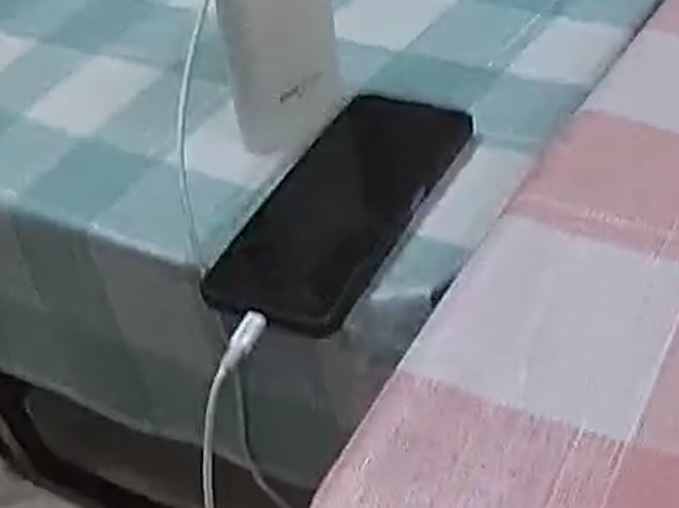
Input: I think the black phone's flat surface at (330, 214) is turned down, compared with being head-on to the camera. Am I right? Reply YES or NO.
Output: NO
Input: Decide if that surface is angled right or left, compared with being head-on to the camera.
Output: left
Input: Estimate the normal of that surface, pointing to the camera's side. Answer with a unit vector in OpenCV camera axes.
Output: [-0.17, -0.73, -0.66]
